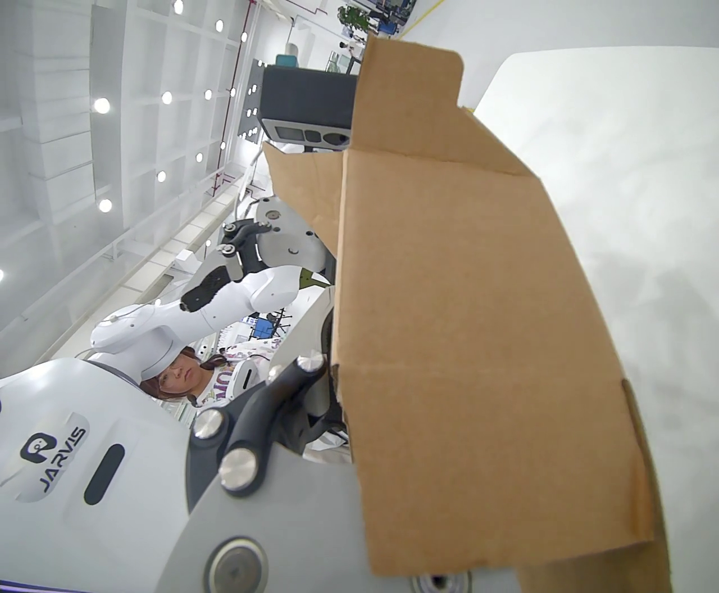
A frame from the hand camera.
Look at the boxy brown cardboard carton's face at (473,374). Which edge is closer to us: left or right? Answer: Left.
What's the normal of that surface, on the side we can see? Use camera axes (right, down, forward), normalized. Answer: x=0.08, y=-0.37, z=-0.93
